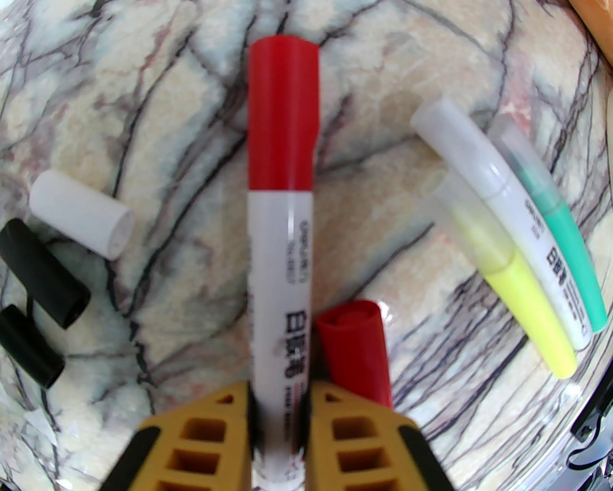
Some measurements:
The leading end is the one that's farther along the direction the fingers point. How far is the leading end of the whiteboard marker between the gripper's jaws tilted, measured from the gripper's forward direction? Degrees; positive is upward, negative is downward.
69
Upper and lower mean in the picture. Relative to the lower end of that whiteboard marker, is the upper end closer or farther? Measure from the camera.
Closer
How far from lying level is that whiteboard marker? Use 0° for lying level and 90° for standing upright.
2°
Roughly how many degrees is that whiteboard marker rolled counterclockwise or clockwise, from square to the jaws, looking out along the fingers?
0°
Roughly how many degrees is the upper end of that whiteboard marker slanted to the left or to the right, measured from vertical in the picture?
Right by 1°
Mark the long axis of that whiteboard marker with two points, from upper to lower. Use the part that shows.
(x=283, y=35) and (x=277, y=490)
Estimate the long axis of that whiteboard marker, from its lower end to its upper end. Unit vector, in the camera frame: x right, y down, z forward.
[0.02, -0.99, -0.14]
